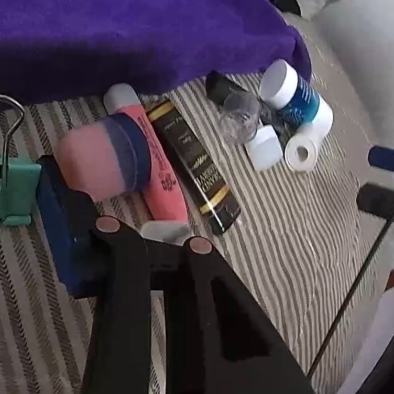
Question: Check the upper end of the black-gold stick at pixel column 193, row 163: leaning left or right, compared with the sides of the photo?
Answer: left

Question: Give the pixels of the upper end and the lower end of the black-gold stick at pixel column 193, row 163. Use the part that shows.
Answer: column 151, row 102 and column 231, row 228

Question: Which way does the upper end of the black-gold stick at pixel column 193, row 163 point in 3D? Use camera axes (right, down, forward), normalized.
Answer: x=-0.55, y=-0.82, z=-0.15

